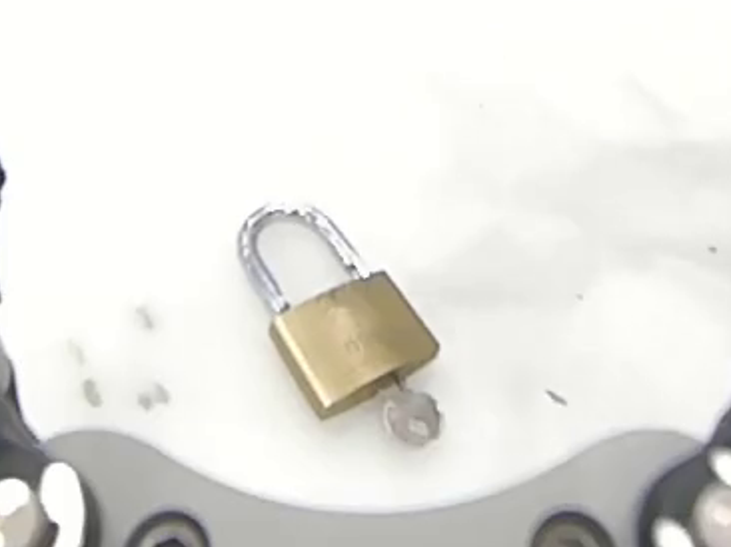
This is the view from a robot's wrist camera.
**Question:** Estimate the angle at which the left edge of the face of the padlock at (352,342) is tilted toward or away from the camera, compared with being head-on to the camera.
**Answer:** Toward by 13 deg.

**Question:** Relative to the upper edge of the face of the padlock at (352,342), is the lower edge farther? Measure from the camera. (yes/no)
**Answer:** No.

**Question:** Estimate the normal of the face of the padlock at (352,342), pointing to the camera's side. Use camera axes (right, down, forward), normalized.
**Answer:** (0.20, -0.56, -0.80)

